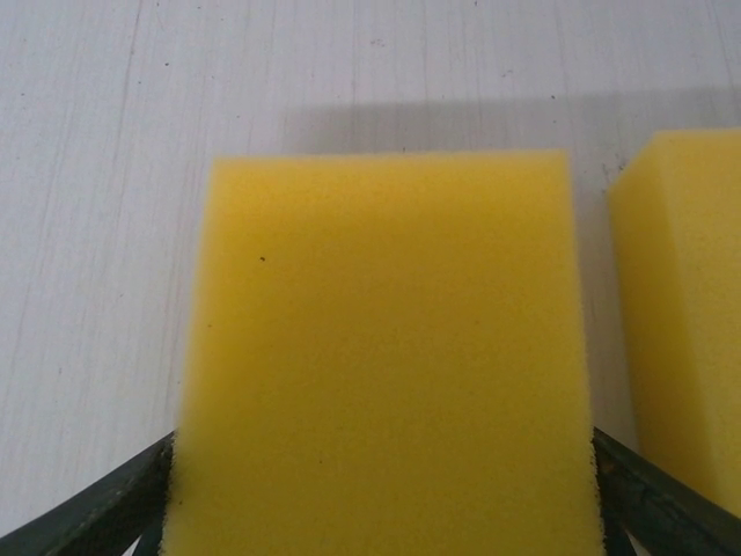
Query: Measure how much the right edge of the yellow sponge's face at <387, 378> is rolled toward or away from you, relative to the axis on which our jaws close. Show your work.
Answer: Normal (right, down, forward): [-0.05, -0.25, -0.97]
Line between the fingertips: [1.00, -0.01, -0.03]
Result: 1 degree toward me
